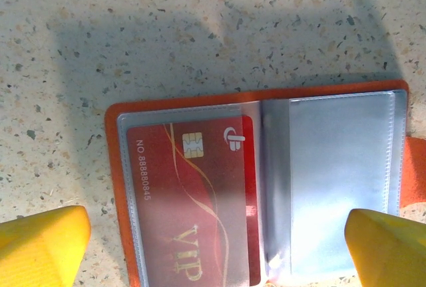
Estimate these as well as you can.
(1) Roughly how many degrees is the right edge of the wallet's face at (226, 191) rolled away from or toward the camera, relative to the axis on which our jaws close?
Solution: Away by 8 deg.
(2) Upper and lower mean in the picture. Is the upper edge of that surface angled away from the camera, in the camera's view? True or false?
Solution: False.
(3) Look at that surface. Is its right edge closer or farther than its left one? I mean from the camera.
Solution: Farther.
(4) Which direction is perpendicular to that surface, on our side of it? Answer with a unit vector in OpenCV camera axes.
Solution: x=0.12, y=0.23, z=-0.97
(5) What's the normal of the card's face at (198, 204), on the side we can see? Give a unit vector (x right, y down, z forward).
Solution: x=0.10, y=0.24, z=-0.97
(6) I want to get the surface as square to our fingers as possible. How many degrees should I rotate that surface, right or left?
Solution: Turn it left by 7 deg.
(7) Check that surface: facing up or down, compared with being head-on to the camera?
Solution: Down.
